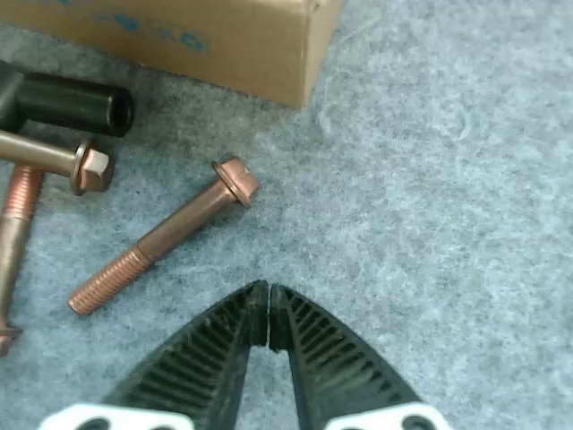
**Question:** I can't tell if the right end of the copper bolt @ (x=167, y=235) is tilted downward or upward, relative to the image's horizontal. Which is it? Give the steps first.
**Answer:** Ends: right (x=249, y=170); left (x=73, y=310)
Result: Upward

